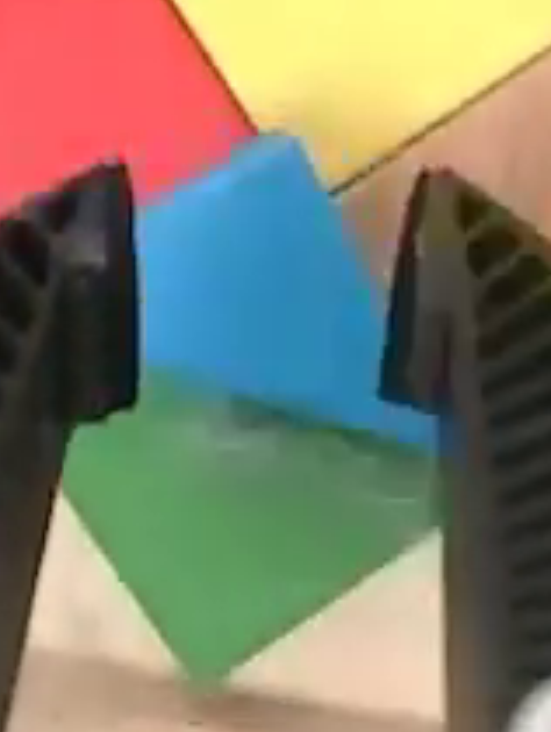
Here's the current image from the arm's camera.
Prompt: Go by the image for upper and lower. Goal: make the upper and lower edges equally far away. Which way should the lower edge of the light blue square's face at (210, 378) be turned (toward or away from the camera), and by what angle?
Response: Turn it toward the camera by 22 deg

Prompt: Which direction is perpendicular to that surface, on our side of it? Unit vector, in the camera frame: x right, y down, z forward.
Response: (0.01, 0.36, -0.93)

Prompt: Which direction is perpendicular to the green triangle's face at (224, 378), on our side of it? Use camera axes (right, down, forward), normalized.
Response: (0.02, 0.36, -0.93)

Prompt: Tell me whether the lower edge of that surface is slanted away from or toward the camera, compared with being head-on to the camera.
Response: Away from the camera

